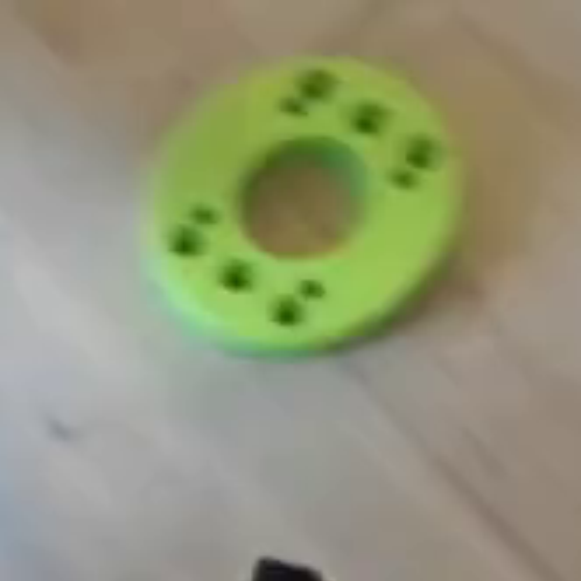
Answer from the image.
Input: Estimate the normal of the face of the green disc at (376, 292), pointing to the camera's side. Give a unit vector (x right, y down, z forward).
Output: x=0.06, y=-0.35, z=-0.93
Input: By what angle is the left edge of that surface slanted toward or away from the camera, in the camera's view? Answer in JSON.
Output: {"direction": "toward", "degrees": 7}
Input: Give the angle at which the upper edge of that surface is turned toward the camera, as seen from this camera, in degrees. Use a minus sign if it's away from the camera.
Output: -21
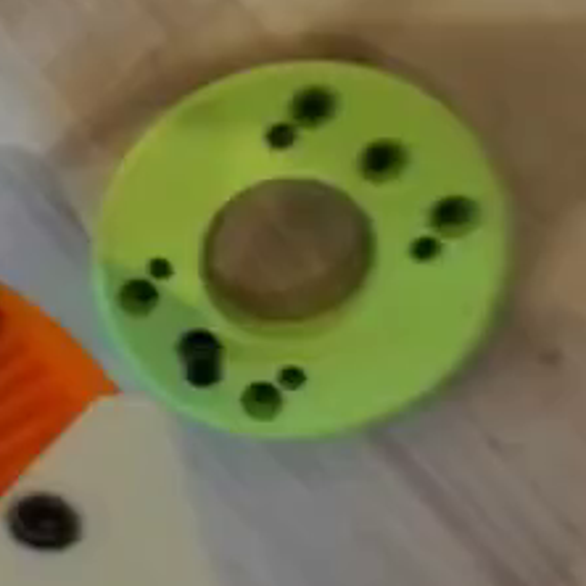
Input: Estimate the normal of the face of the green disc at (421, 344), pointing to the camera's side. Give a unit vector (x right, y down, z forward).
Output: x=0.03, y=0.18, z=-0.98
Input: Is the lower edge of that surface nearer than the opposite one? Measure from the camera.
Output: no
